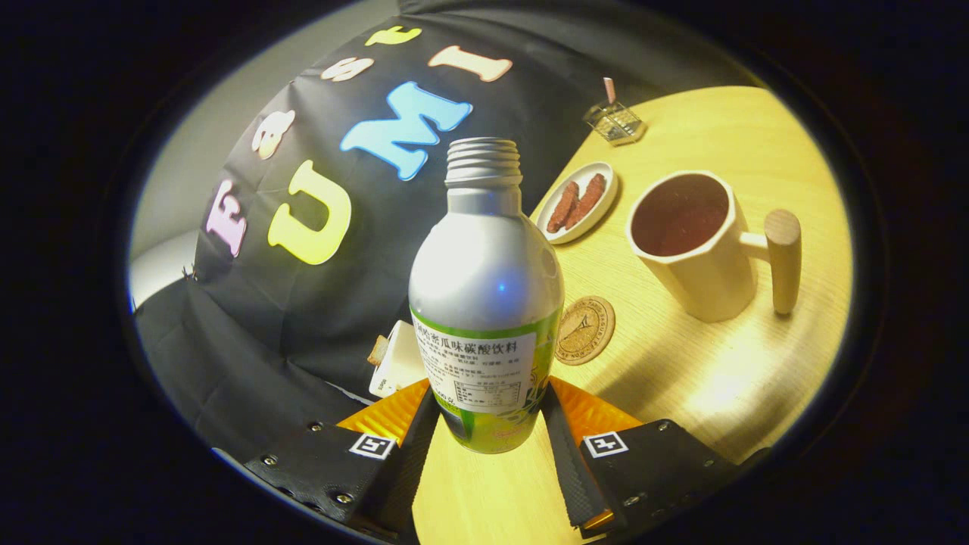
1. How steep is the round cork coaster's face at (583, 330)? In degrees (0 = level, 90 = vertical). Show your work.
Normal (right, down, forward): [-0.80, -0.47, -0.37]
Up: [-0.80, -0.48, -0.35]
Result: 2°
